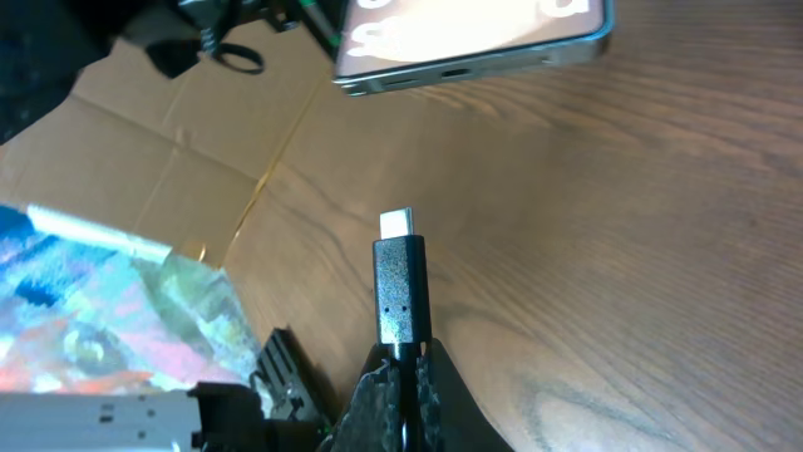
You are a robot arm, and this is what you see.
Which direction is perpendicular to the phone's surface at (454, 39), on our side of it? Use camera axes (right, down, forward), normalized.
x=-0.37, y=-0.29, z=-0.88
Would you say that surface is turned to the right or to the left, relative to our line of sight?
To the left.
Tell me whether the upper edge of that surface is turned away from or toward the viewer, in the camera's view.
Away from the viewer.
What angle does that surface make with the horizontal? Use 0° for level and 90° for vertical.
23°.
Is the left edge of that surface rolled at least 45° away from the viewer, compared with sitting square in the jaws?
Nope.
